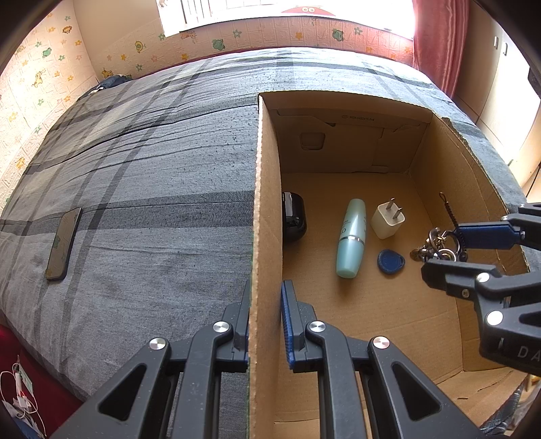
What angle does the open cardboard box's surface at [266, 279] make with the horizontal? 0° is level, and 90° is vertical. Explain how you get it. Normal (right, down, forward): [0.96, -0.16, -0.24]
Up: [-0.06, -0.56, -0.82]
Result: 77 degrees
